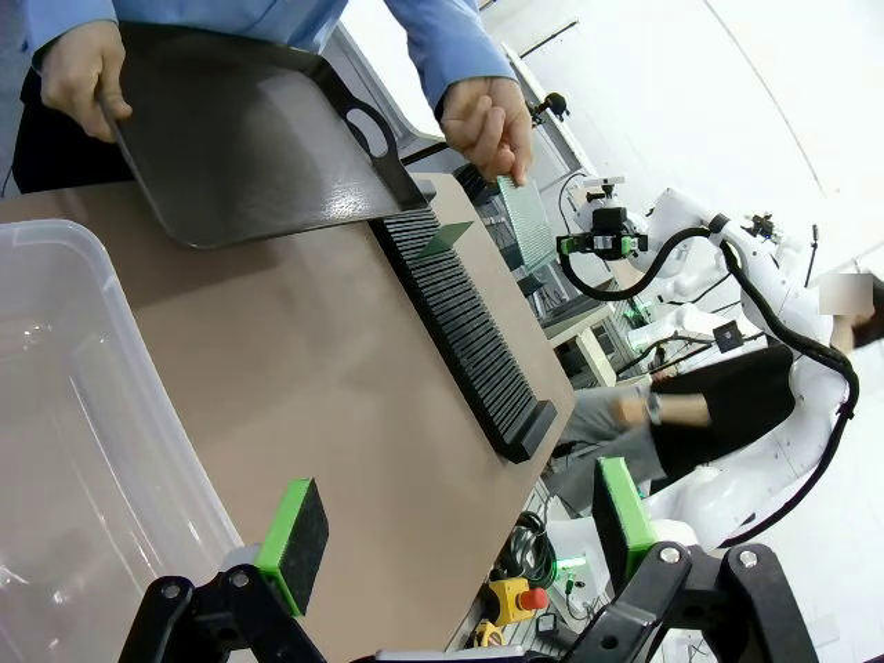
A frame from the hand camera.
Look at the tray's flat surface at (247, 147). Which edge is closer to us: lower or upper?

Lower

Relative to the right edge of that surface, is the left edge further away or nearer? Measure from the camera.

Nearer

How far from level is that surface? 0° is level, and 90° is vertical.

2 degrees

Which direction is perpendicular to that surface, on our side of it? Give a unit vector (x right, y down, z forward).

[0.77, -0.42, -0.47]

